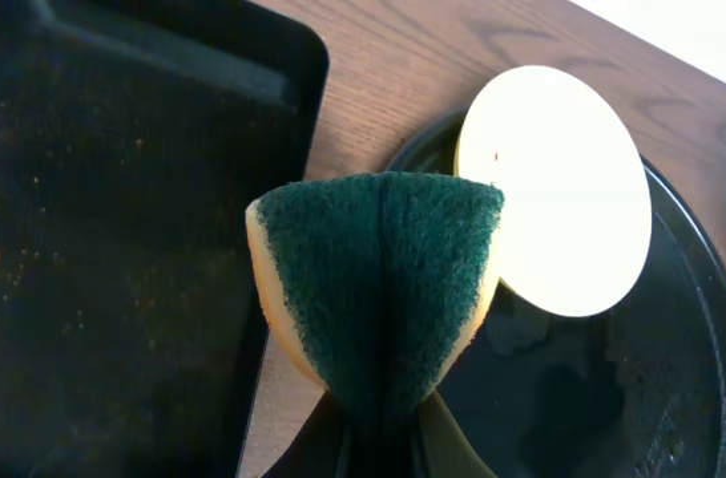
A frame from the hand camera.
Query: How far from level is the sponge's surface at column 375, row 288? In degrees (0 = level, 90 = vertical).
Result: 24 degrees
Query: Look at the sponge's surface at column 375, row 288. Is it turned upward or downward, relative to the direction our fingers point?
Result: Up
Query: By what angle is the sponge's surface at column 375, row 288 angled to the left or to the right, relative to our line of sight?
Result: 0 degrees
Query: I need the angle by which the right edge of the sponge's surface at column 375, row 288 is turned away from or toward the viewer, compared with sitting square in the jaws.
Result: 0 degrees
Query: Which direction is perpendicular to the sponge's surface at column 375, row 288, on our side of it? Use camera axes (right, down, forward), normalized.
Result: x=-0.03, y=-0.24, z=-0.97
